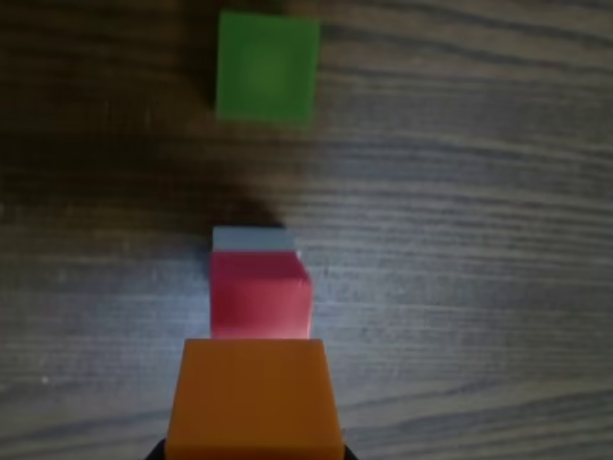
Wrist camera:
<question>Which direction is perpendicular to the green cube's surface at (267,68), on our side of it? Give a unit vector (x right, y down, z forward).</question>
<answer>x=0.20, y=0.24, z=-0.95</answer>
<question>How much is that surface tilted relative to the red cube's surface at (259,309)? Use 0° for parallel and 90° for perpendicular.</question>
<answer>6°</answer>
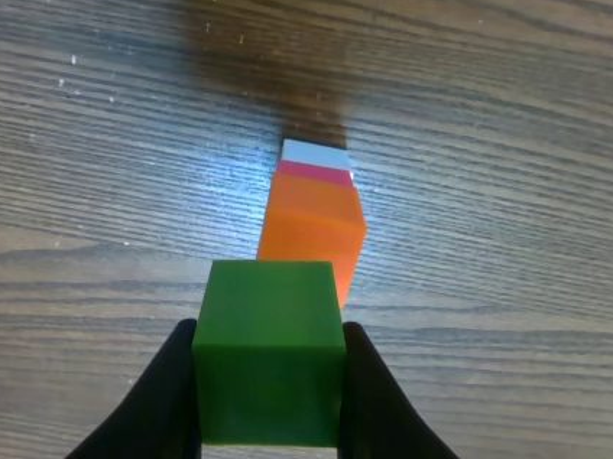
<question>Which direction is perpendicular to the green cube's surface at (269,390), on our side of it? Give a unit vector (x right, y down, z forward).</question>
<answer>x=0.02, y=0.33, z=-0.94</answer>
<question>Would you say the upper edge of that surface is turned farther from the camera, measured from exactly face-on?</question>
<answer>no</answer>
